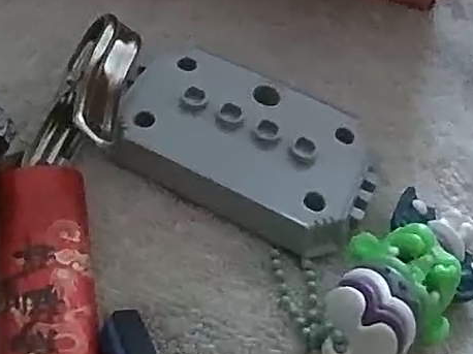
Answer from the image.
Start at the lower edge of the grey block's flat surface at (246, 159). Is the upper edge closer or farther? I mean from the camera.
Farther.
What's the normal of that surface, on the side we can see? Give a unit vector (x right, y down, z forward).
[0.18, -0.61, -0.77]
